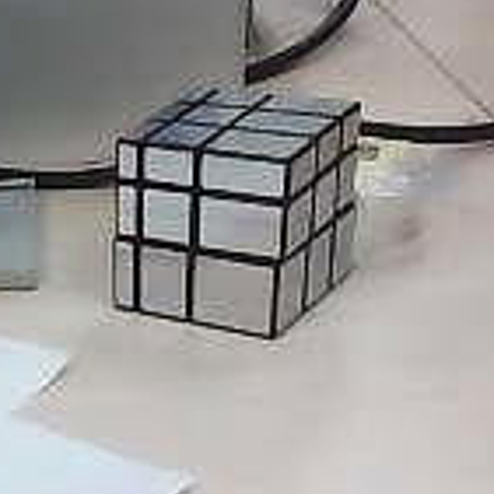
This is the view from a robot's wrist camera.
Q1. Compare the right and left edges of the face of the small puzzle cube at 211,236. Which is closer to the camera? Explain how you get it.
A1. Normal (right, down, forward): (-0.40, 0.32, -0.86)
Result: right

